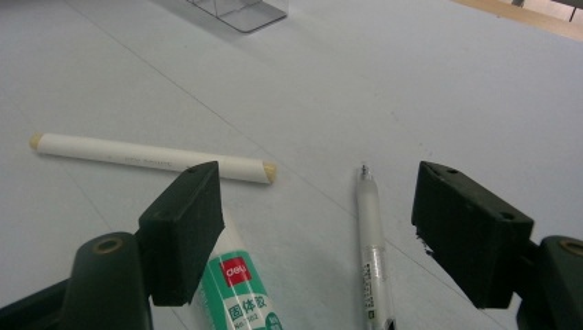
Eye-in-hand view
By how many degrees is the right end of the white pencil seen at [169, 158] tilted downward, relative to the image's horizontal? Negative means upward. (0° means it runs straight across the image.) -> 6
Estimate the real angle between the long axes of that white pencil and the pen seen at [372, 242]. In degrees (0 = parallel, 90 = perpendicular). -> 88°
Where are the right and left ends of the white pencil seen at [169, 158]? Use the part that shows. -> [276, 169] and [29, 142]
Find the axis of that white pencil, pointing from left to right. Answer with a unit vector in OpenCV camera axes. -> x=0.99, y=0.11, z=-0.07
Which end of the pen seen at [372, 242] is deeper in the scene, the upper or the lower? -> upper
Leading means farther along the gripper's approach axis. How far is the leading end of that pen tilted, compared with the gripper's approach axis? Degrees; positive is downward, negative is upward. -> -32
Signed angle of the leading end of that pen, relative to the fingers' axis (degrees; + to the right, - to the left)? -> 6
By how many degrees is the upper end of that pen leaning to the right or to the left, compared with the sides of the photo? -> 5° left
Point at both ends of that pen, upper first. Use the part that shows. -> [365, 165] and [380, 329]
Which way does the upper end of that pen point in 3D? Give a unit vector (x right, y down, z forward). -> x=0.09, y=-0.75, z=0.66
